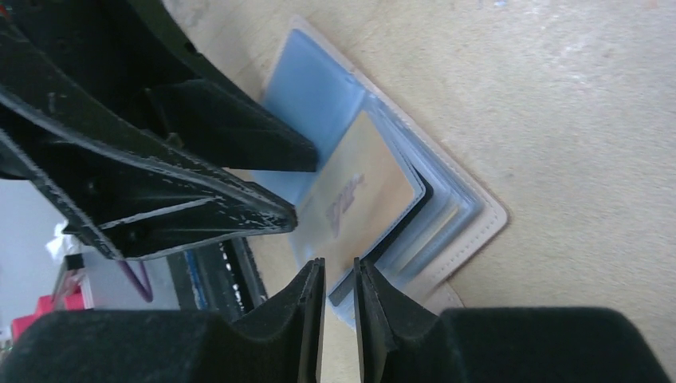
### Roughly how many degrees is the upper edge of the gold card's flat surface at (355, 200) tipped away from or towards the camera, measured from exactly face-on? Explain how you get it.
Normal (right, down, forward): [-0.71, 0.00, -0.71]
Result: towards by 2°

